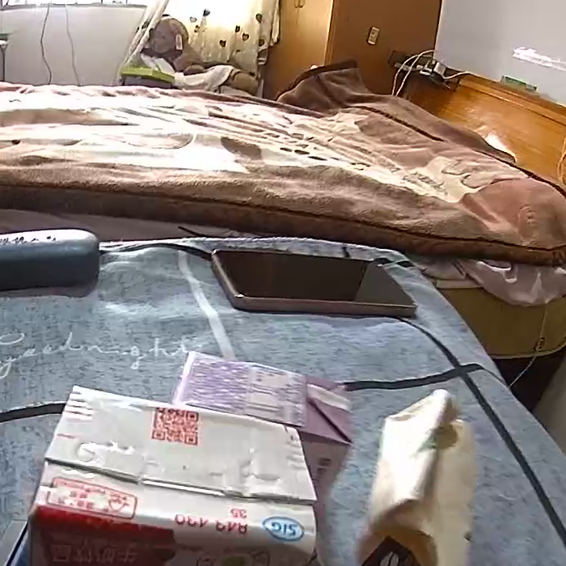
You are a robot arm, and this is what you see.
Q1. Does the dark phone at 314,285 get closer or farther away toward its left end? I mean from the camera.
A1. Closer

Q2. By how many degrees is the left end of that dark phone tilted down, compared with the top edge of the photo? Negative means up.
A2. -5

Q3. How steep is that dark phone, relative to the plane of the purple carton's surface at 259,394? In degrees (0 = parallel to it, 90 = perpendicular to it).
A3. 1 deg

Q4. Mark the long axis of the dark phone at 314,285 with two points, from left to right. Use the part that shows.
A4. 210,277 and 416,296

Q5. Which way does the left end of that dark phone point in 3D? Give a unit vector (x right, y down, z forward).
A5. x=-0.93, y=-0.06, z=-0.37

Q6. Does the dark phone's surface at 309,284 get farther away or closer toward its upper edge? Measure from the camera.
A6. Farther away

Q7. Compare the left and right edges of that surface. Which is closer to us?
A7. Left

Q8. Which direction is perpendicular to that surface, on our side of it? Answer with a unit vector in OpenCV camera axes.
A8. x=0.24, y=-0.85, z=-0.47

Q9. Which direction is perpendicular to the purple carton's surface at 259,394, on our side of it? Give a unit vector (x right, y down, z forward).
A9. x=0.23, y=-0.85, z=-0.48

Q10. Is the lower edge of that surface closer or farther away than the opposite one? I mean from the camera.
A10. Closer

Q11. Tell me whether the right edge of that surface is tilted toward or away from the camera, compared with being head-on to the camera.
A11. Away

